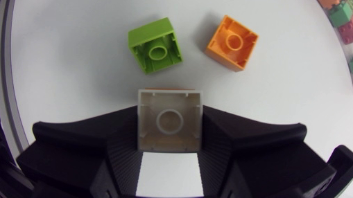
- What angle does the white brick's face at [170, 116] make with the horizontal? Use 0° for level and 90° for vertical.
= 7 deg
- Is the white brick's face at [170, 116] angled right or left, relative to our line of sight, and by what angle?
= 0 deg
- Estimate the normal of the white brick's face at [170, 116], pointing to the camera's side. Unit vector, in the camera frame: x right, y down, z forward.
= (0.04, -0.02, -1.00)
